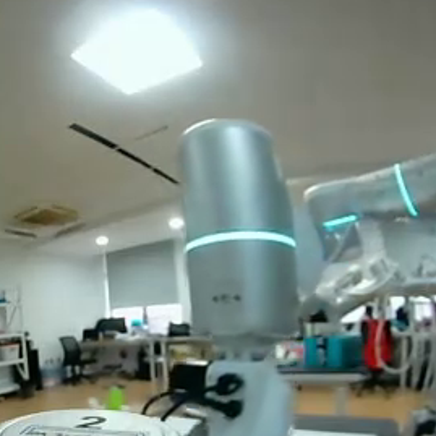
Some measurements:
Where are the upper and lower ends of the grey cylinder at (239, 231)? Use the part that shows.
(226, 119) and (240, 345)

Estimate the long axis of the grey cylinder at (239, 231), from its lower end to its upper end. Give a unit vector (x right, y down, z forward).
(-0.03, -0.96, 0.28)

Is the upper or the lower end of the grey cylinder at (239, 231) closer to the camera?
the lower end

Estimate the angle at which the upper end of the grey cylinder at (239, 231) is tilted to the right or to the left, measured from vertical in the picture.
3° to the left

